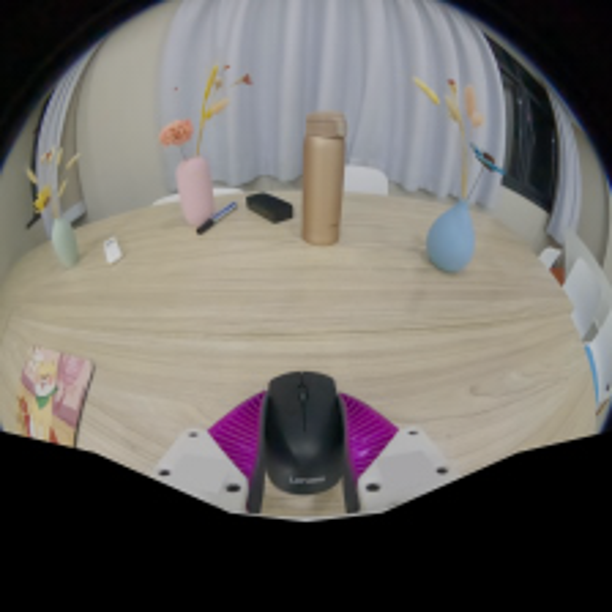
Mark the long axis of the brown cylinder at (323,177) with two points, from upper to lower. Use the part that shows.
(326,112) and (320,244)

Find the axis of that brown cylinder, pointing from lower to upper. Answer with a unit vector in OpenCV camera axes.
x=0.02, y=-0.73, z=-0.68

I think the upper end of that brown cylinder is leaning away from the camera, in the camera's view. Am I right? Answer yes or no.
No.

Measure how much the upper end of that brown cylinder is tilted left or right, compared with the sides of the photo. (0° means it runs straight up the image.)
Right by 3 degrees.

